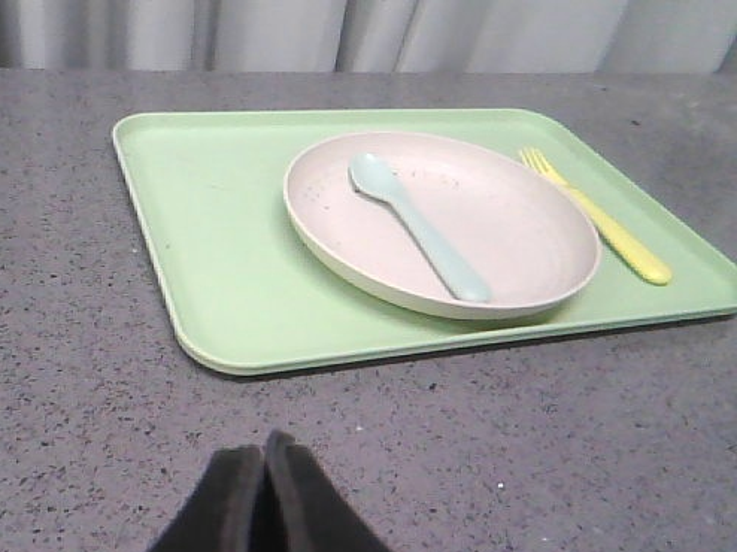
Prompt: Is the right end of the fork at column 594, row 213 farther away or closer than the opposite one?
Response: closer

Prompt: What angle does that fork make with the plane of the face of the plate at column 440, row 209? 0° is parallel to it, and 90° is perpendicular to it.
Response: 2°

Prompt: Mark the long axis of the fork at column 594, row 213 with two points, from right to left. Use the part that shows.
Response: column 666, row 283 and column 525, row 146

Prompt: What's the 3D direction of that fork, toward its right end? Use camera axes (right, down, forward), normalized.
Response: x=0.31, y=0.59, z=-0.75

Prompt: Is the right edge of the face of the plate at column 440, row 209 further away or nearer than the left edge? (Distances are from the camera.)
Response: further away

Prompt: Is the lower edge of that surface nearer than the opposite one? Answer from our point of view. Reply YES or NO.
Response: YES

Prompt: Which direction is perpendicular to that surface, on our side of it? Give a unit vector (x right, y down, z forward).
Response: x=0.20, y=-0.79, z=-0.58

